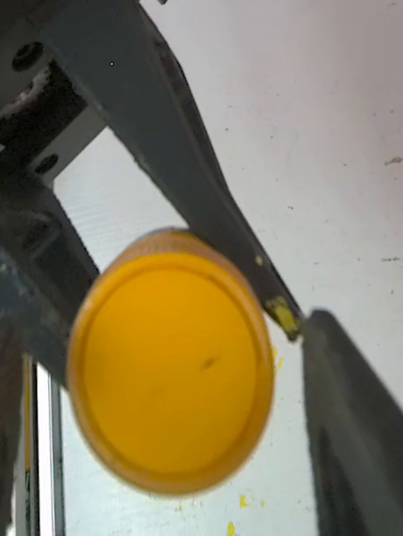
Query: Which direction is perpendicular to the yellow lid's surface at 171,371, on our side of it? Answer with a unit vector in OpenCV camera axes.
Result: (-0.07, 0.11, -0.99)
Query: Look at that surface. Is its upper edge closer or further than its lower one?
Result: closer
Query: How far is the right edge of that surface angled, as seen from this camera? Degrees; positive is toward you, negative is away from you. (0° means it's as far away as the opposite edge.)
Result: 7
